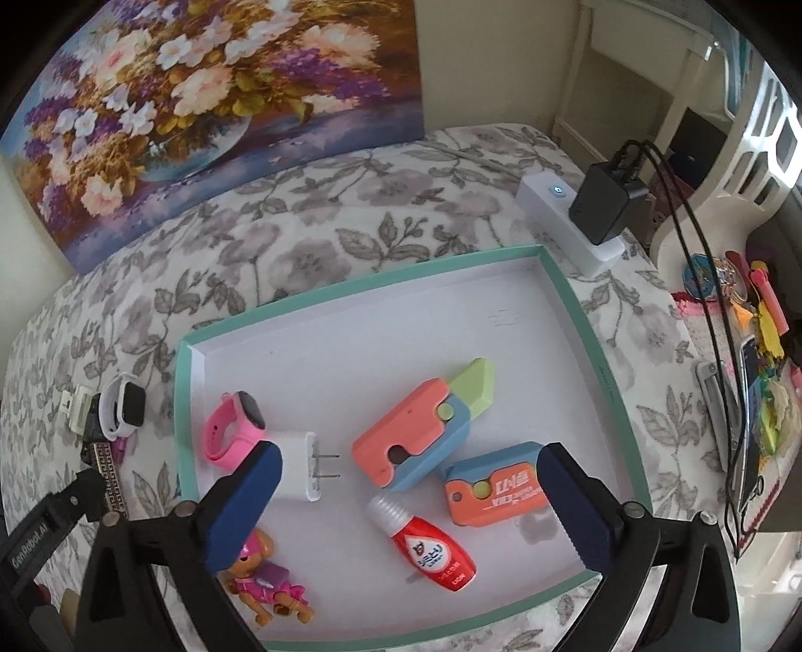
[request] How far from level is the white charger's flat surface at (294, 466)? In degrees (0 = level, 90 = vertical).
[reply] 1°
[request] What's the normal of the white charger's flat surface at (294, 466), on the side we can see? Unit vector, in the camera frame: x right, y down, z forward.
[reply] (-0.03, -0.45, -0.89)
